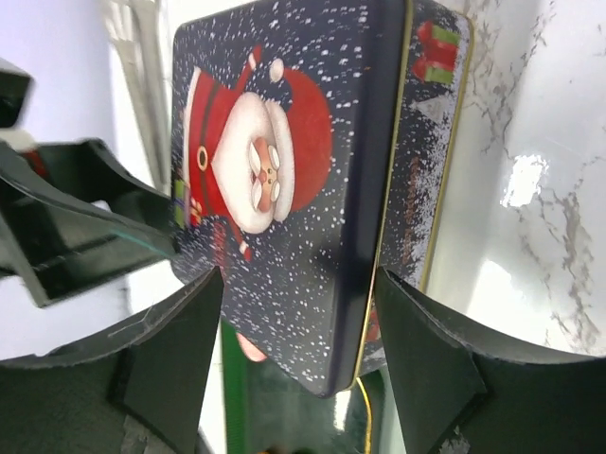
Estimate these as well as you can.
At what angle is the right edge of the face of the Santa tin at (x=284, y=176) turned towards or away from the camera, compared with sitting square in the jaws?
Towards by 50 deg
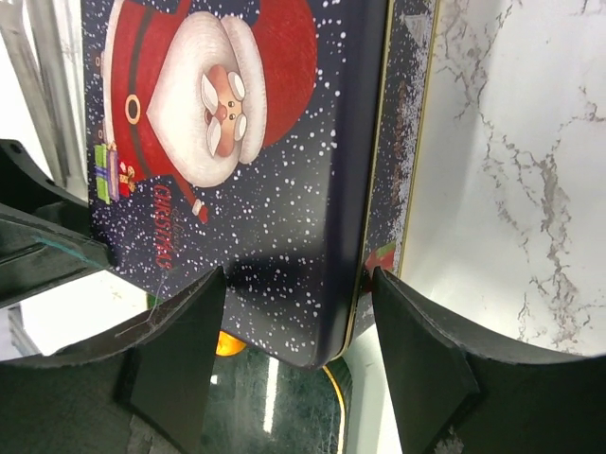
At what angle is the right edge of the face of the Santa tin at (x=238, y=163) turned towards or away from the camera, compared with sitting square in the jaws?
Towards by 36 deg
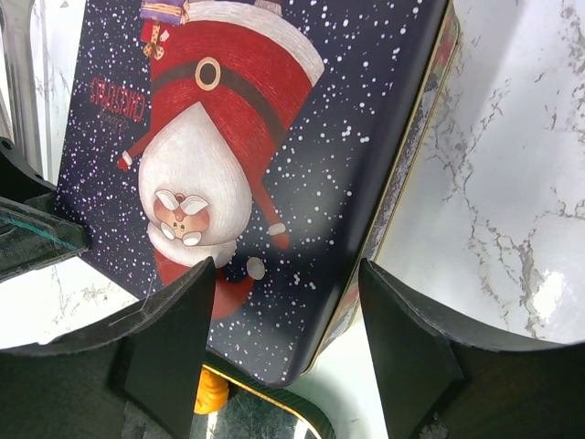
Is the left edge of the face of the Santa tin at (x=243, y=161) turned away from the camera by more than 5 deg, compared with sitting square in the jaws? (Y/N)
Y
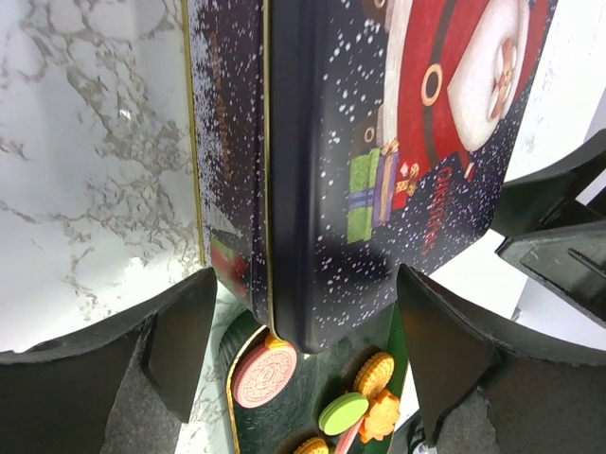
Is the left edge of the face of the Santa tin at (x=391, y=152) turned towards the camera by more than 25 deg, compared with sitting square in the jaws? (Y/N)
Y
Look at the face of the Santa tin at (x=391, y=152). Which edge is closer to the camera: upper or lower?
Upper
